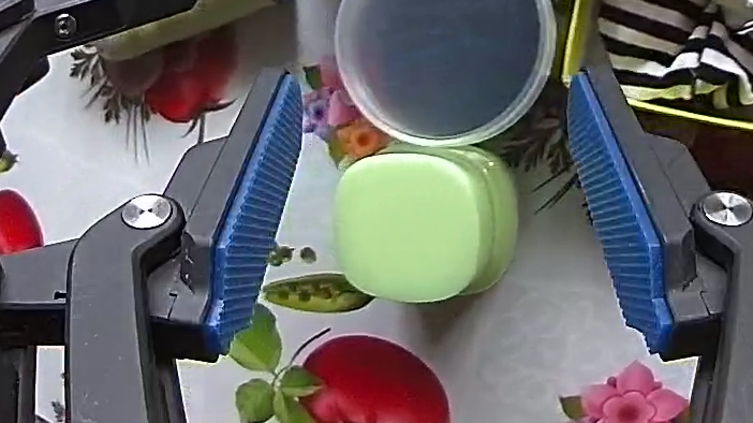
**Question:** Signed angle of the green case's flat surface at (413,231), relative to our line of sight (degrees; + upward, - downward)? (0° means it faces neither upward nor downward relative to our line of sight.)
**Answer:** -7

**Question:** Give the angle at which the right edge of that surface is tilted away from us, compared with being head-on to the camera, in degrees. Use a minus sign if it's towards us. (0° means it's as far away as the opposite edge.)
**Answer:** -19

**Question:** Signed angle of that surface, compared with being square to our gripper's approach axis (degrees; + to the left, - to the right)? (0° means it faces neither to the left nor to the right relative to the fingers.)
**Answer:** 21

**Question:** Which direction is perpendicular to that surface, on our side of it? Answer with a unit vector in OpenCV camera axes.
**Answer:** (-0.38, 0.09, -0.92)

